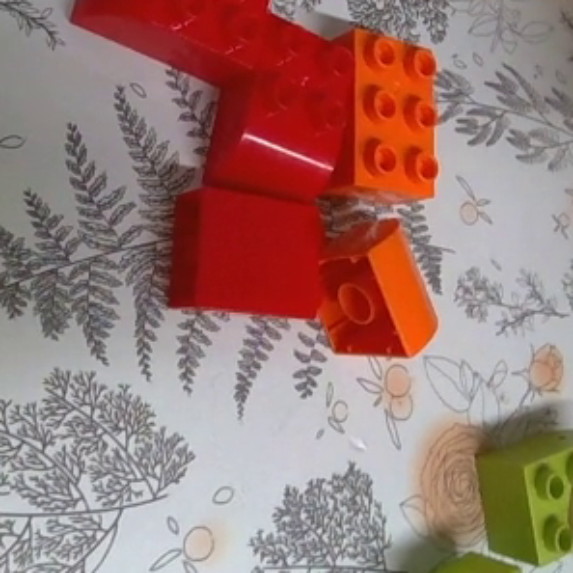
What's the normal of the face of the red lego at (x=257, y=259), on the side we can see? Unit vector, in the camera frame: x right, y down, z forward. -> [0.58, -0.04, -0.82]
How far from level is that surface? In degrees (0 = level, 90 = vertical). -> 1°.
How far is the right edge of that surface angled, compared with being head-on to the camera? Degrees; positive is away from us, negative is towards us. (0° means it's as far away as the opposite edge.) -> 33
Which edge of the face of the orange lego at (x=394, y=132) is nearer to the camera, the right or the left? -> The left edge.
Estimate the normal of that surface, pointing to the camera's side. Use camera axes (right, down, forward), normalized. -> [0.58, -0.05, -0.81]
